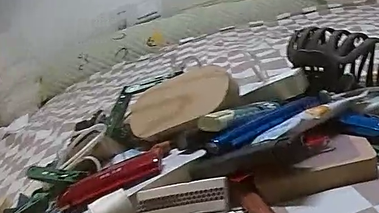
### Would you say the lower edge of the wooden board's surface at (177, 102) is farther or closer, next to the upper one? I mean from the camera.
Closer.

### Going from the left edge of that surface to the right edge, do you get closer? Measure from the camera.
Yes.

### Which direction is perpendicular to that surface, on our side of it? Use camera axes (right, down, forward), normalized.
(-0.50, -0.35, -0.79)

